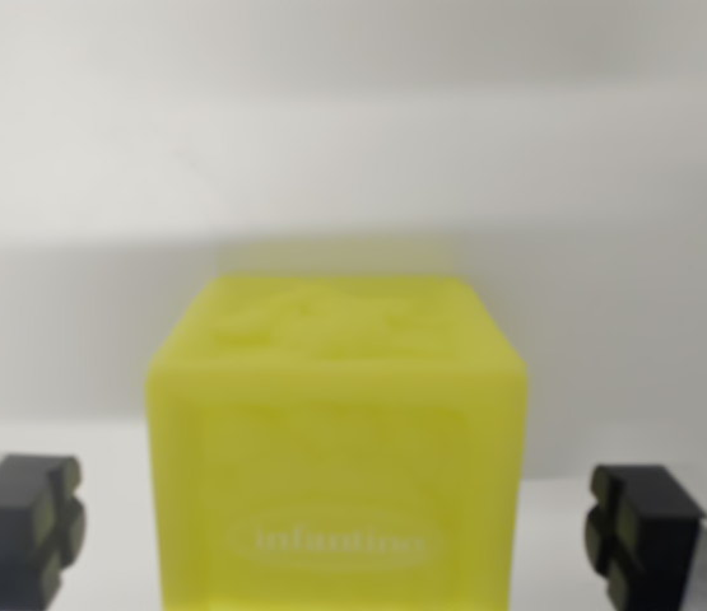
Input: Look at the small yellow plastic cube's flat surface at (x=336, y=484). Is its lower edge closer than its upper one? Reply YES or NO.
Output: NO
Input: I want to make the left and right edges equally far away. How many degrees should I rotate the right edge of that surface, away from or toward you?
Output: Turn it 3 degrees away from me
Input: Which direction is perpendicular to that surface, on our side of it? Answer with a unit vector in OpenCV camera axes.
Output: [-0.02, 0.21, -0.98]
